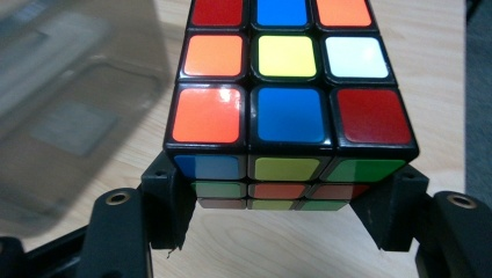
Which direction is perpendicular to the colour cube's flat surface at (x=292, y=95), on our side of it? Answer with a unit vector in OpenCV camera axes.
(-0.01, -0.39, -0.92)

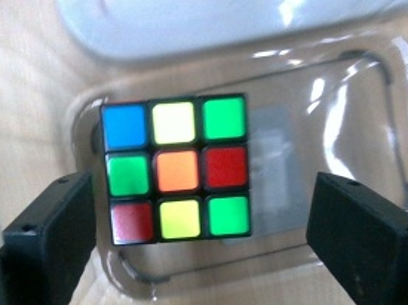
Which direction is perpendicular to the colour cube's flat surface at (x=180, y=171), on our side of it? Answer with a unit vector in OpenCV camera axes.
(0.09, 0.02, -1.00)

